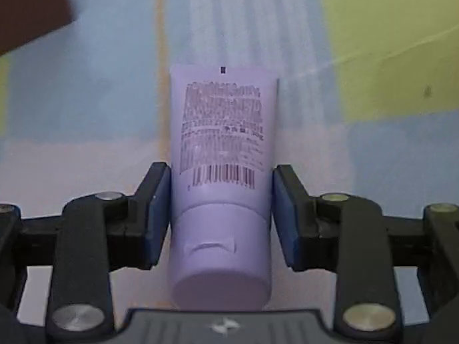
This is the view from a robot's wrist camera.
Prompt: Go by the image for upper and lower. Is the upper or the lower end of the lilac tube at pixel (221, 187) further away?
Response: Upper

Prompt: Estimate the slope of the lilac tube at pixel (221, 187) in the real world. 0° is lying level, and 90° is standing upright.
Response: 17 degrees

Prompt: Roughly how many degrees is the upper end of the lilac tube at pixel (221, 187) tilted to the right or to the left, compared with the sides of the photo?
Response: 0 degrees

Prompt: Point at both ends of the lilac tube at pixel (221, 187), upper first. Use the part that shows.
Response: (221, 64) and (221, 310)

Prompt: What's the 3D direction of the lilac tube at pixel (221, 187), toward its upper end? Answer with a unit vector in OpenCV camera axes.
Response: [-0.01, -0.89, 0.47]

